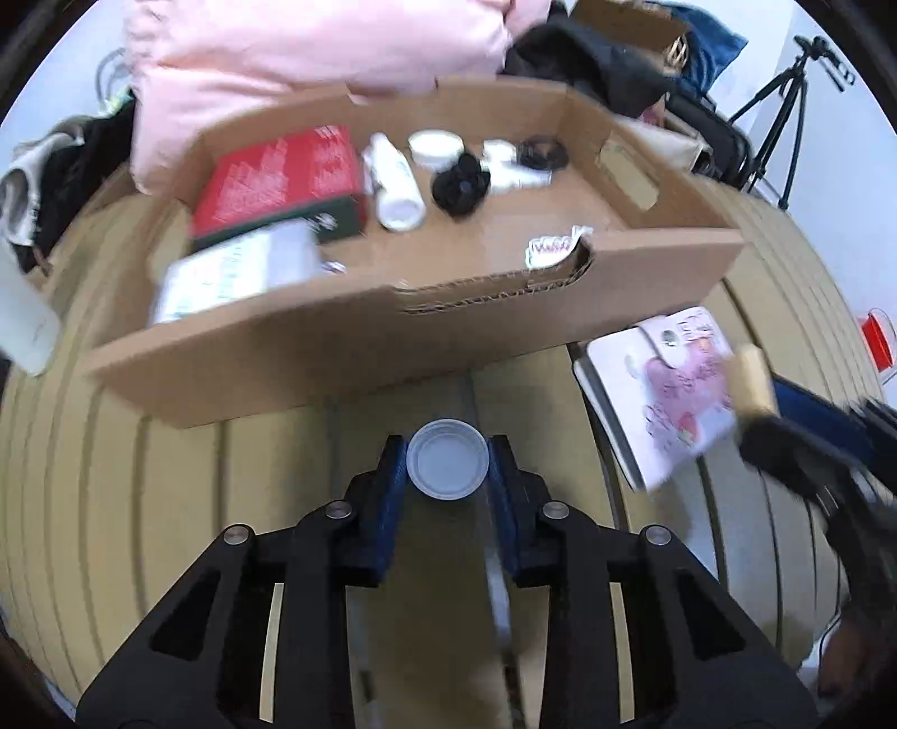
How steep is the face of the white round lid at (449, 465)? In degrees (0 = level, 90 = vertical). 3 degrees.
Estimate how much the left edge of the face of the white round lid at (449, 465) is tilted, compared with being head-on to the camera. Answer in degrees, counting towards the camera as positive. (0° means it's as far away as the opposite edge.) 0
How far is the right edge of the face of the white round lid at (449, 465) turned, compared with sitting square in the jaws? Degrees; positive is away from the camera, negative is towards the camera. -1
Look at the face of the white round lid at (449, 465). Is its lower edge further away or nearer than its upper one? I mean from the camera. Nearer.
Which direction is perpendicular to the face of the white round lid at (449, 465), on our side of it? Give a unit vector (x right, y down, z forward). [0.00, -0.47, -0.88]
